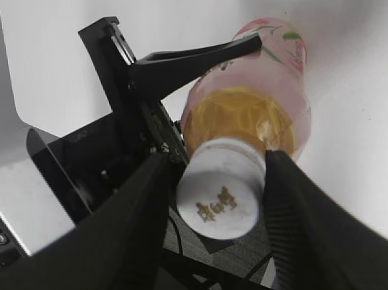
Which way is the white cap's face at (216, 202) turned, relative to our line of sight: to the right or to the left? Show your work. Normal (right, down, forward): x=-0.24, y=0.36, z=-0.90
Result: left
